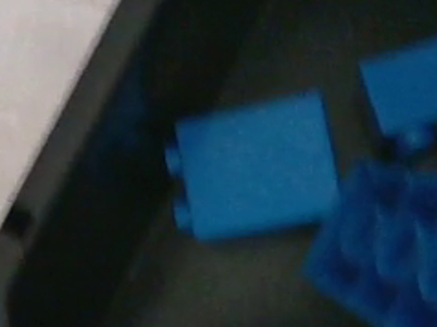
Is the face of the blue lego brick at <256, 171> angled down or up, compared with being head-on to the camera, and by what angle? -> Up by 11 degrees
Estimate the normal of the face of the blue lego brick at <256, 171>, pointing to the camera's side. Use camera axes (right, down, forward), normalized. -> (-0.18, -0.19, -0.96)
